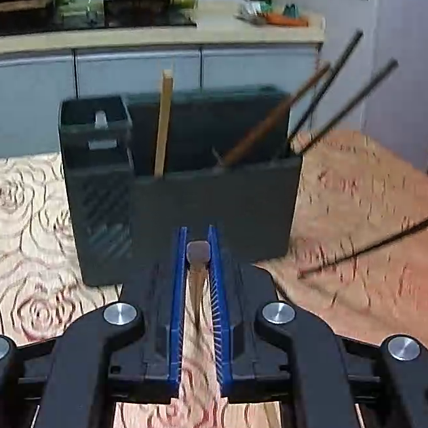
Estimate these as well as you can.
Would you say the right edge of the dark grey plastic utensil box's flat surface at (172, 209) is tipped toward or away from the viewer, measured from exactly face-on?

away

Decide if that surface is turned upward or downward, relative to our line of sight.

down

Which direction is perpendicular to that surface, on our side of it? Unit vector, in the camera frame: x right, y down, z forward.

(0.29, 0.56, -0.77)

